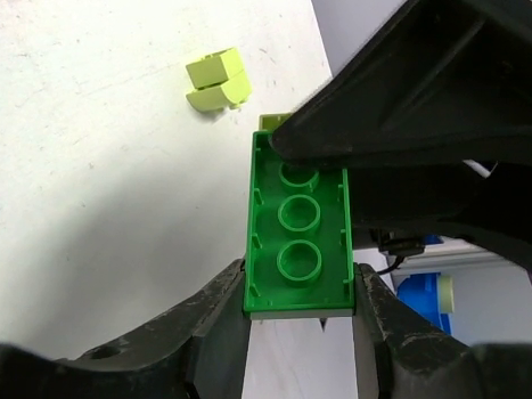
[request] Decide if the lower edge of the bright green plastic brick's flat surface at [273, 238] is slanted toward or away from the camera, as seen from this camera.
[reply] Toward
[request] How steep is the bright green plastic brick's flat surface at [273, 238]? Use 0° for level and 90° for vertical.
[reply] 69°
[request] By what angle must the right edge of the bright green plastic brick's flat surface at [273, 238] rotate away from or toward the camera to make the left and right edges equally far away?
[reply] Turn it away from the camera by 6°
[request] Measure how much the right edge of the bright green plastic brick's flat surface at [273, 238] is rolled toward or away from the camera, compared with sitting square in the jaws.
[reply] 0°
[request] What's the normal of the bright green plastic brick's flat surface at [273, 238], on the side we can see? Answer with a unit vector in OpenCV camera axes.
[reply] [-0.11, -0.52, -0.85]
